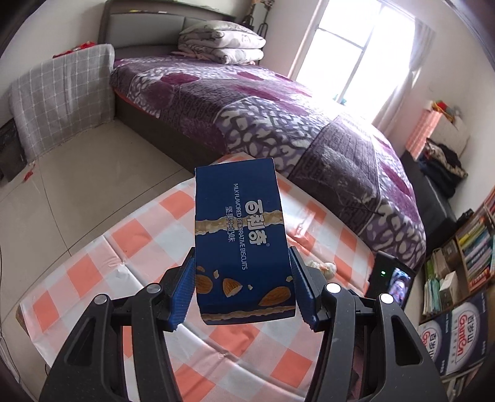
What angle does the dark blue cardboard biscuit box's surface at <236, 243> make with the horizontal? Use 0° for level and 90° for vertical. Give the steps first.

Normal (right, down, forward): [-0.05, -0.39, -0.92]
Up: [0.29, -0.63, -0.72]
Result: 27°

